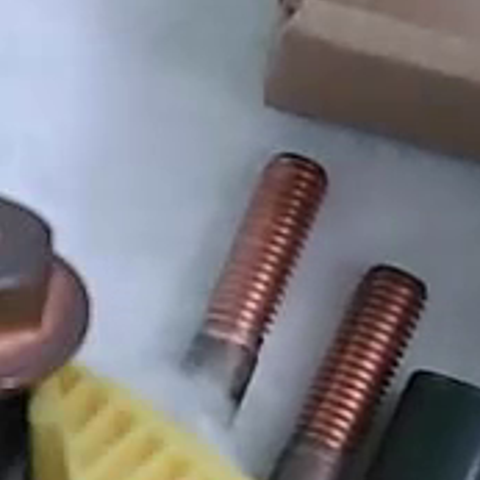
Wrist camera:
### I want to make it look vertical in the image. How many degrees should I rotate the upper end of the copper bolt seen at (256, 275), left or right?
turn it left by 23°

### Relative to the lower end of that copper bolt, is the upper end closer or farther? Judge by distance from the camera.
farther

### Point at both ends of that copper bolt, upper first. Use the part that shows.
(304, 158) and (207, 392)

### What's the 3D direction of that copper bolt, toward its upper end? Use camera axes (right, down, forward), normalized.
[0.38, -0.90, 0.24]

